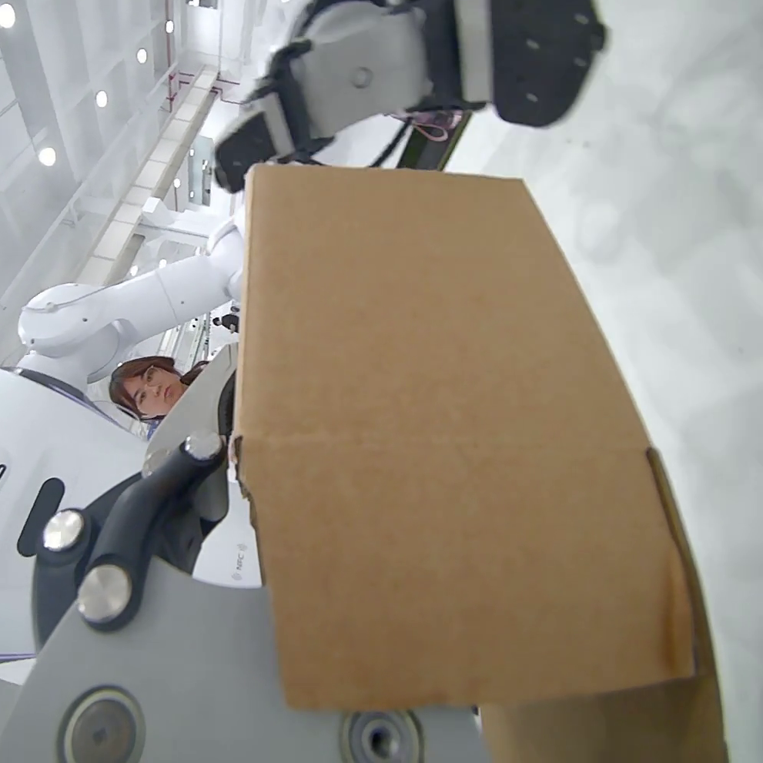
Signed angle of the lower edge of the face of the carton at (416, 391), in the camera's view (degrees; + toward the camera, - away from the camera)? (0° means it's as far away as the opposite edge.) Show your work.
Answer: Normal (right, down, forward): [0.29, -0.43, -0.86]
Result: 26
